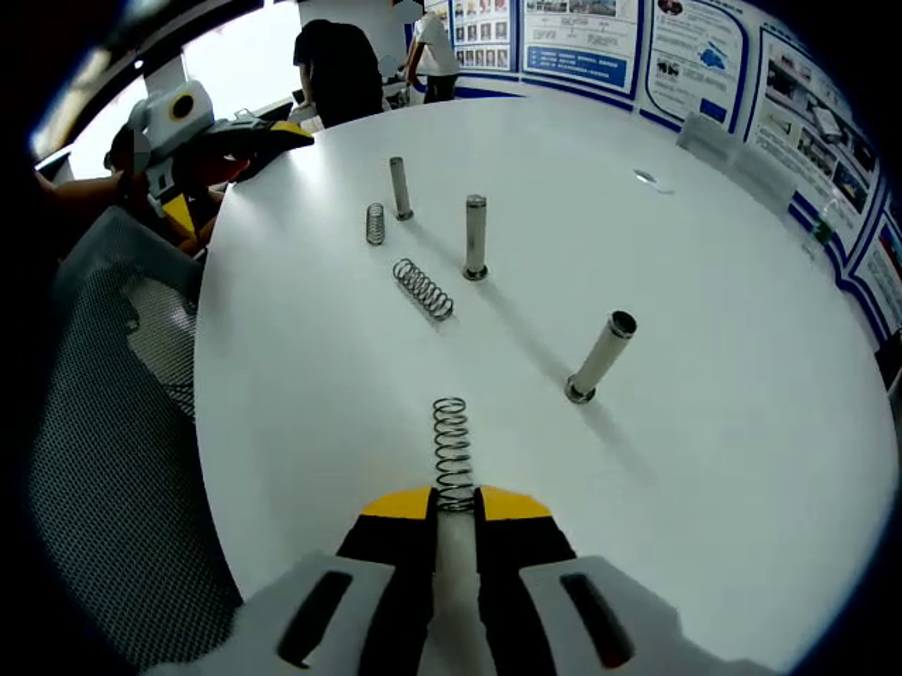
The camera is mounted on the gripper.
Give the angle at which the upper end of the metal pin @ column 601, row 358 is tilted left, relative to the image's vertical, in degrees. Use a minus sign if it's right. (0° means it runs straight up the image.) -33
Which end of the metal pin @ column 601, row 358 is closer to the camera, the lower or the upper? upper
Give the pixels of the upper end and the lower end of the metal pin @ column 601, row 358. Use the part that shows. column 628, row 314 and column 571, row 401
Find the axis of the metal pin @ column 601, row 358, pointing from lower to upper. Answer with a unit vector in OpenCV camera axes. x=-0.04, y=-0.59, z=-0.80
